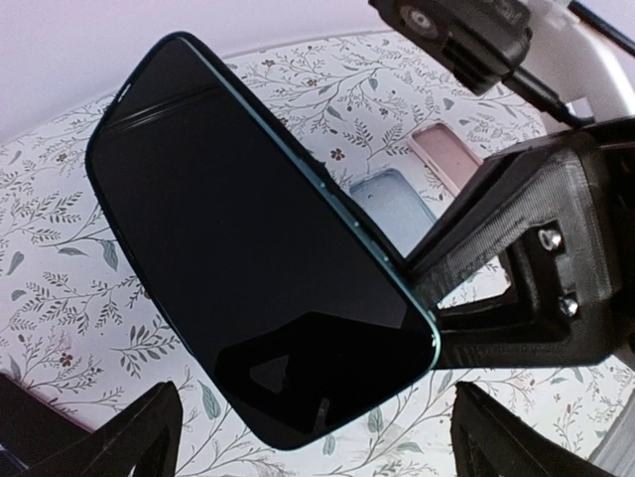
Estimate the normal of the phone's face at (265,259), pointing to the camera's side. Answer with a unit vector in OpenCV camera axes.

(-0.31, 0.04, -0.95)

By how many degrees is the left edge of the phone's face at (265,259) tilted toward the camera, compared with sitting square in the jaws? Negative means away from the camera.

-18

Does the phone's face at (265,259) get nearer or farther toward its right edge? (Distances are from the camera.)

Nearer

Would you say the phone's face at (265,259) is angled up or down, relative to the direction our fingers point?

Up

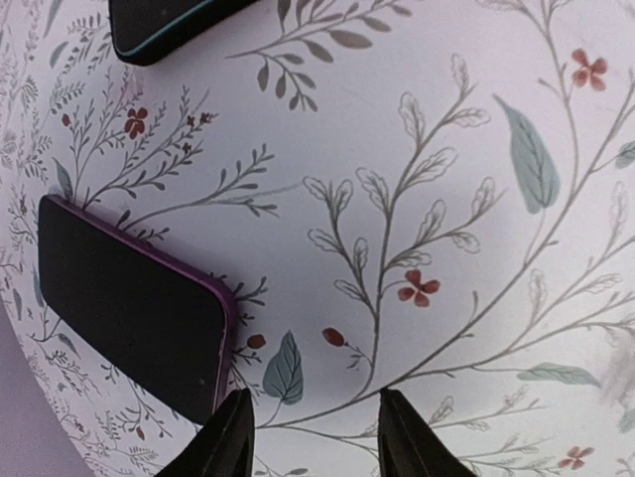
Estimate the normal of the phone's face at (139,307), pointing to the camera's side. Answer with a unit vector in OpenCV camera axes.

(-0.33, 0.16, -0.93)

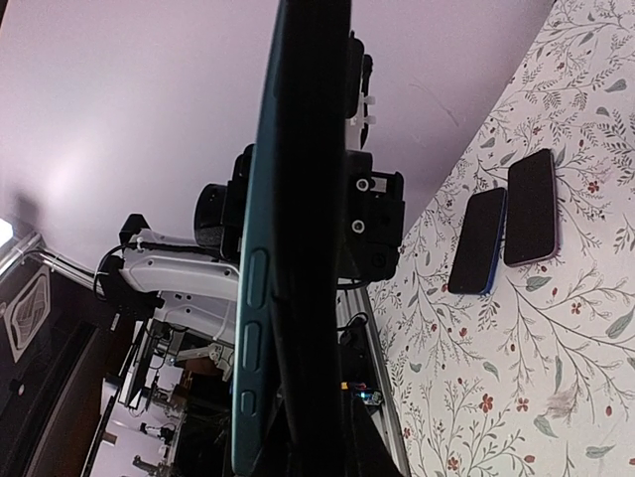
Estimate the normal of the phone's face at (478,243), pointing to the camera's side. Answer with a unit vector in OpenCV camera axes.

(-0.87, -0.40, -0.29)

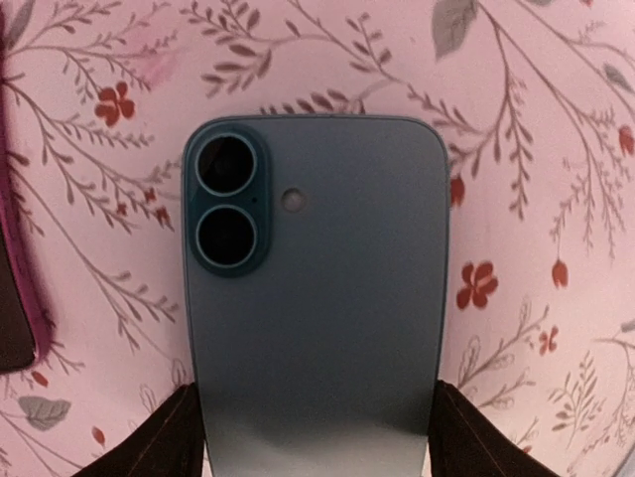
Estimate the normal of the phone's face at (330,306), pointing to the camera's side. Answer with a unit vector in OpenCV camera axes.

(0.05, 0.10, -0.99)

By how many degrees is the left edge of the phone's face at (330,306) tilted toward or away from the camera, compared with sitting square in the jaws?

Toward by 3°

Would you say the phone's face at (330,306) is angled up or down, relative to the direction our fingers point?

Up

